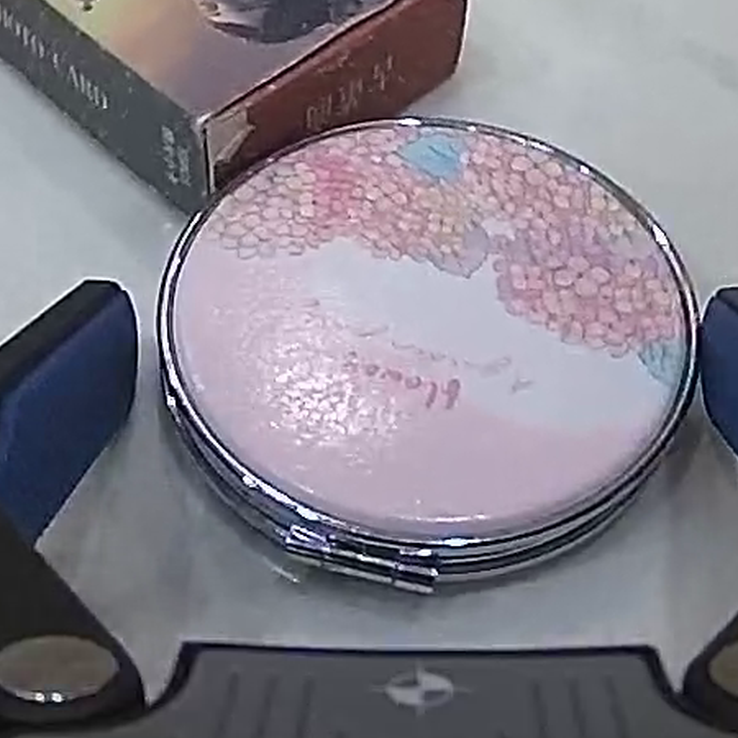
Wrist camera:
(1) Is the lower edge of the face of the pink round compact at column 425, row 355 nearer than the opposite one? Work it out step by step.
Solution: Normal (right, down, forward): [-0.04, -0.52, -0.85]
Result: yep
